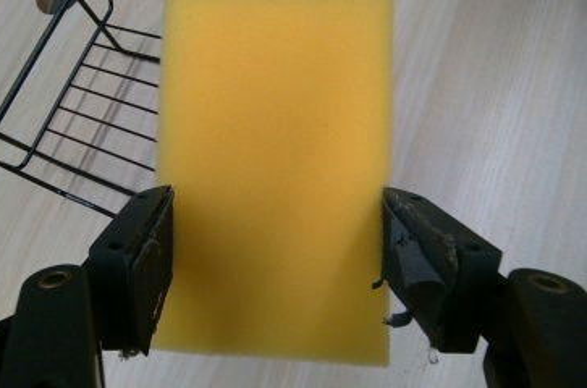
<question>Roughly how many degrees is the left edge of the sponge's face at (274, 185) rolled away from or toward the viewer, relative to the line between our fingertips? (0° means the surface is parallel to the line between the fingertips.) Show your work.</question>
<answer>Normal (right, down, forward): [0.06, -0.06, -1.00]
Line between the fingertips: [0.99, 0.00, 0.14]
Result: 4° away from the viewer</answer>
